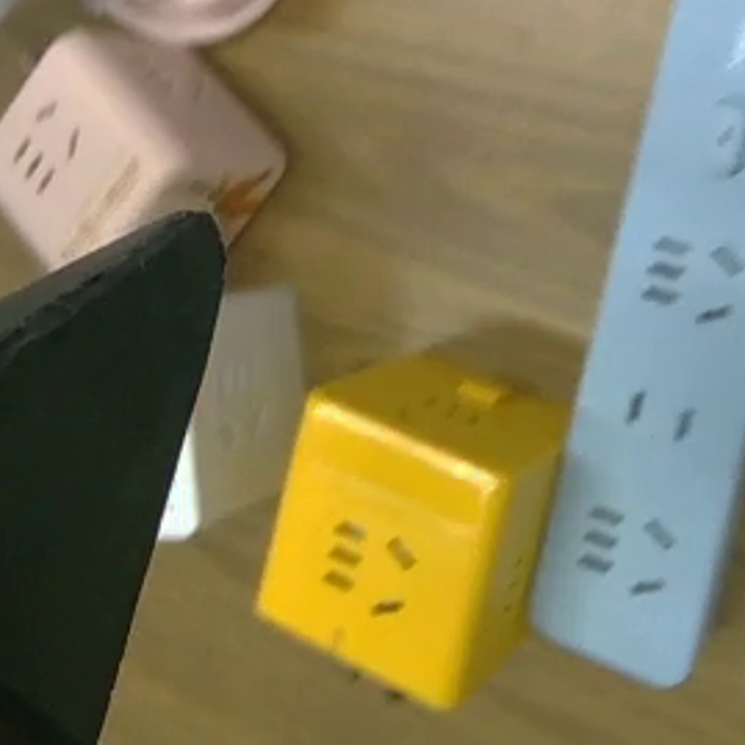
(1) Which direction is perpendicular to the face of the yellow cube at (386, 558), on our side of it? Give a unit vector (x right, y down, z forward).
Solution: x=-0.52, y=0.16, z=-0.84
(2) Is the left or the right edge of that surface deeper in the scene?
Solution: left
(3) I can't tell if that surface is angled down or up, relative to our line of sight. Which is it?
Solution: down
